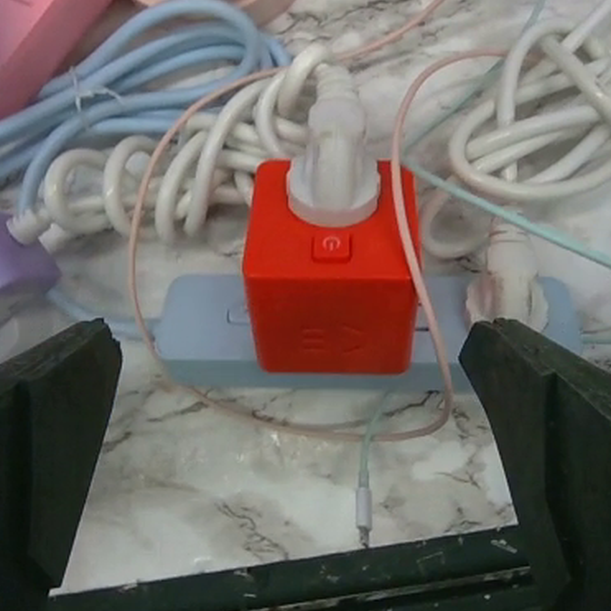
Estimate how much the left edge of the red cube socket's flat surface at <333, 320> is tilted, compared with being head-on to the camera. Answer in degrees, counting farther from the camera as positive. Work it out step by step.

Normal (right, down, forward): (-0.07, 0.81, -0.58)
Result: 5

